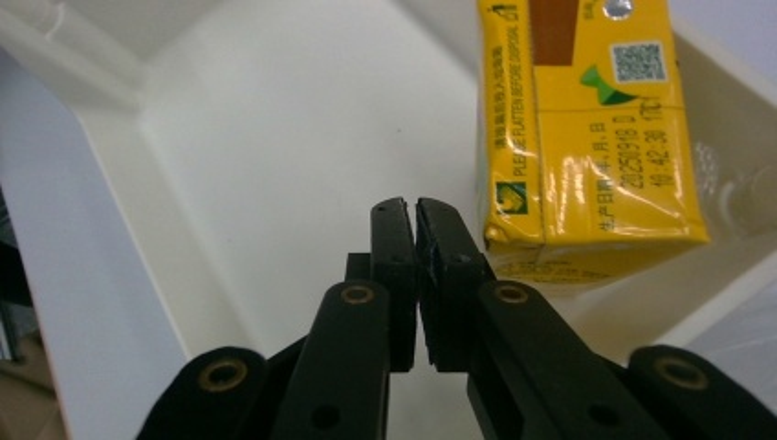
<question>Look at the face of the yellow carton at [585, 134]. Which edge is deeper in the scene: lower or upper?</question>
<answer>Upper.</answer>
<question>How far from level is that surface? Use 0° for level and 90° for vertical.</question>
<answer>4°.</answer>
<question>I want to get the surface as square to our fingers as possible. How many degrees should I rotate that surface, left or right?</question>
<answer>Turn it right by 12°.</answer>
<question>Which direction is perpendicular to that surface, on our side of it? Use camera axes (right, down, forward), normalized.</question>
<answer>x=-0.17, y=-0.23, z=-0.96</answer>
